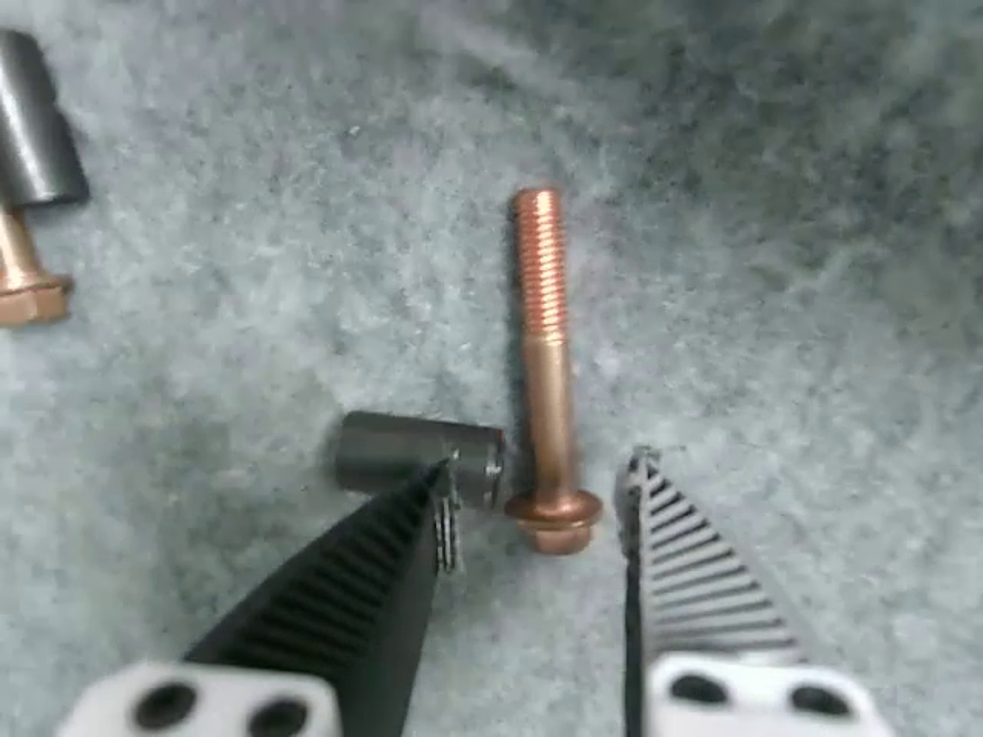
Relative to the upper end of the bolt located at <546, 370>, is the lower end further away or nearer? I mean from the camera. Further away.
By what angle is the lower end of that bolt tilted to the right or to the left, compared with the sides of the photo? Right by 3°.
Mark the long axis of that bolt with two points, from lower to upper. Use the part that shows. <557, 553> and <536, 188>
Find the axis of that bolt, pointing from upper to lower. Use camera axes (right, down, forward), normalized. x=0.07, y=0.98, z=0.19
